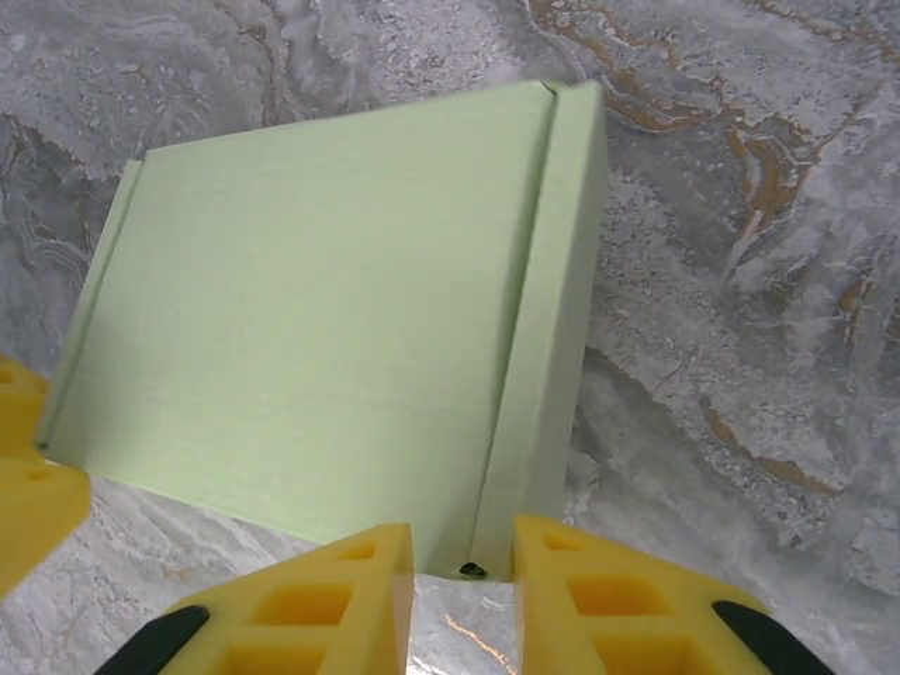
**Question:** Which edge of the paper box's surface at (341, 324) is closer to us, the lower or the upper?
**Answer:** Lower.

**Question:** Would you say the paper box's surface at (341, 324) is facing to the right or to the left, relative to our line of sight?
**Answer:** Left.

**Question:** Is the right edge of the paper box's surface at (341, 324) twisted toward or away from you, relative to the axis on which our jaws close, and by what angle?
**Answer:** 25° toward.

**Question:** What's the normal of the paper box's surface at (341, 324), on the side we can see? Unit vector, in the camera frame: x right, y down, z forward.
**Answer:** x=-0.43, y=-0.27, z=-0.86

